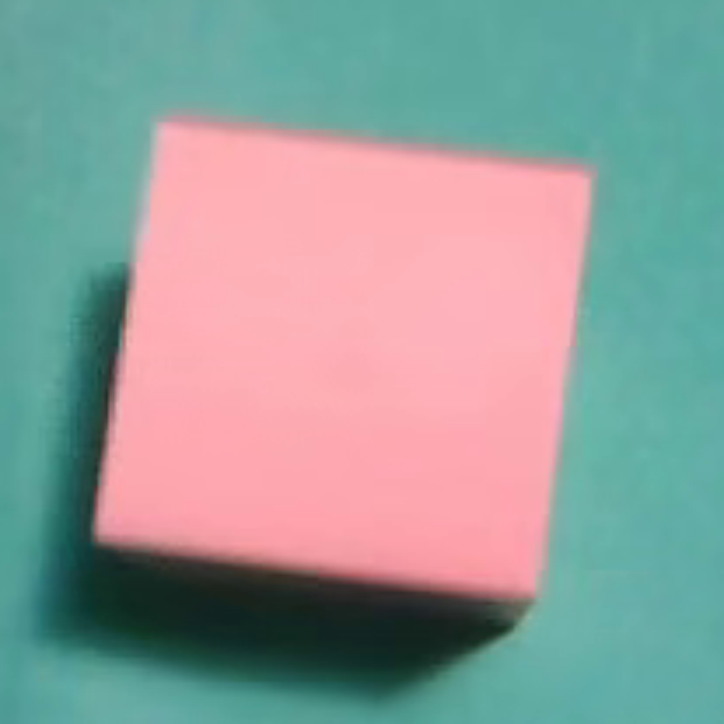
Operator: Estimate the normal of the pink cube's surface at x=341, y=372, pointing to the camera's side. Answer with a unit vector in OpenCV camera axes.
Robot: [-0.11, -0.20, -0.97]
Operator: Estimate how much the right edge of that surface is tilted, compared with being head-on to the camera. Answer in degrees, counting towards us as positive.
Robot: 7
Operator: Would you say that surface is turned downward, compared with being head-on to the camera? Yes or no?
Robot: No
